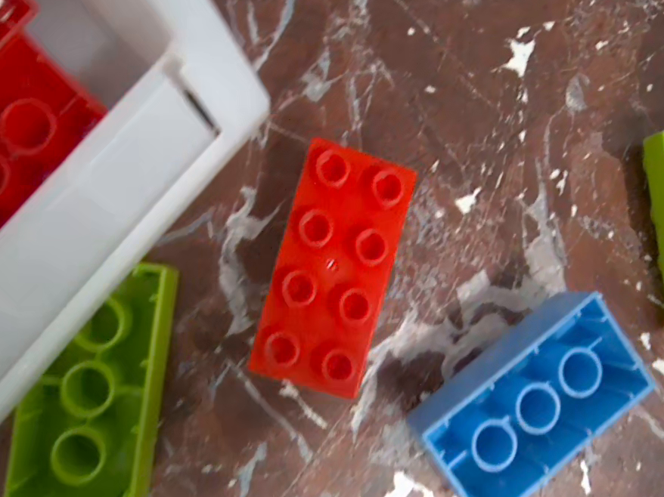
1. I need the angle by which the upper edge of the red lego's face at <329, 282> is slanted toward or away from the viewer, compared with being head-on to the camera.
1° away
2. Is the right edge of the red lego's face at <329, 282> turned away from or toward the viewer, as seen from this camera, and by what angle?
7° away
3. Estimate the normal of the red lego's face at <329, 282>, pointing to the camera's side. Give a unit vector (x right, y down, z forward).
(0.12, -0.07, -0.99)
